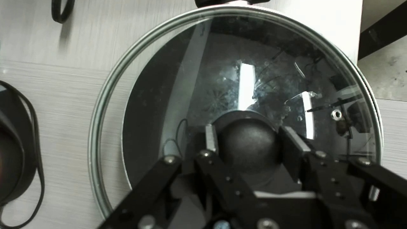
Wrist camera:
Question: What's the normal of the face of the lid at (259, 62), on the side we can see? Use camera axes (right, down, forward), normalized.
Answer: [0.01, -0.05, -1.00]

